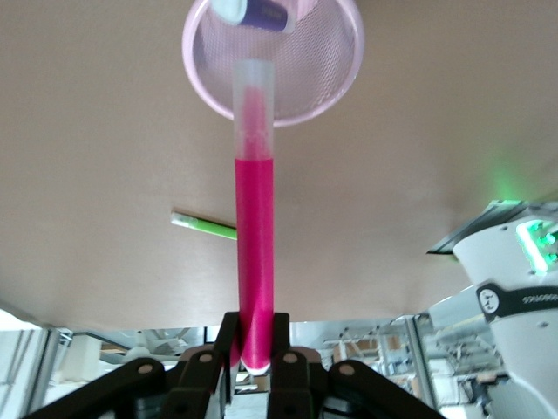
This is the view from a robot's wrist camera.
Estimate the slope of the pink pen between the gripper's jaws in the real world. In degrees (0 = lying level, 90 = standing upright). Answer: 43 degrees
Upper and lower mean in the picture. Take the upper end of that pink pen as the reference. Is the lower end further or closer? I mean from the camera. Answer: Further
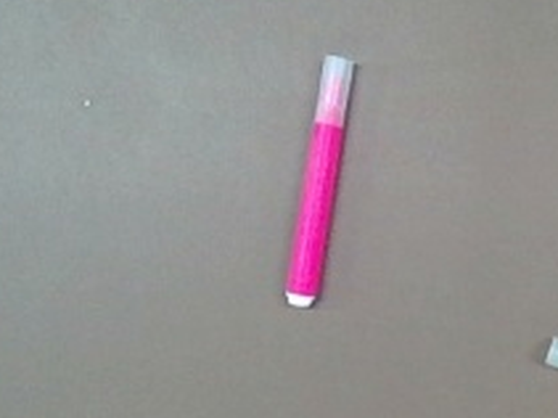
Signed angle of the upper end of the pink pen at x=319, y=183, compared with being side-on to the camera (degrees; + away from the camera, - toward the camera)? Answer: 2
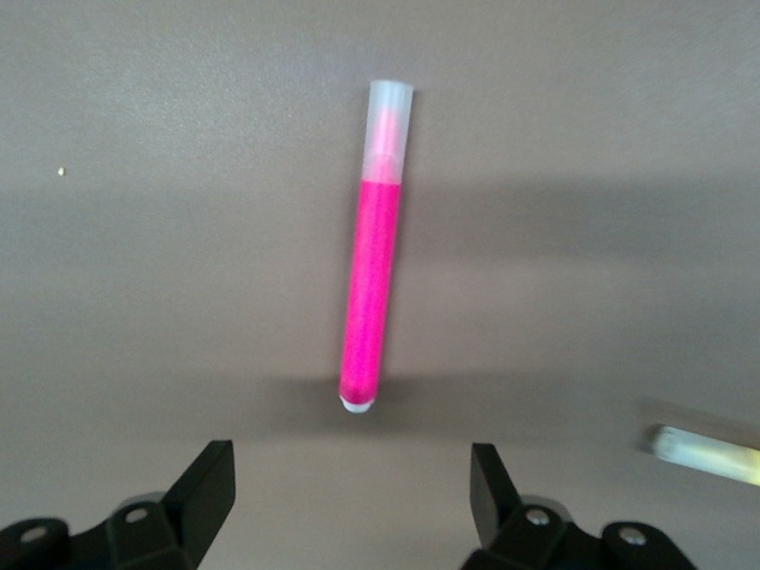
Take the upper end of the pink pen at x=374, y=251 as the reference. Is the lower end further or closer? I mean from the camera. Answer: Further
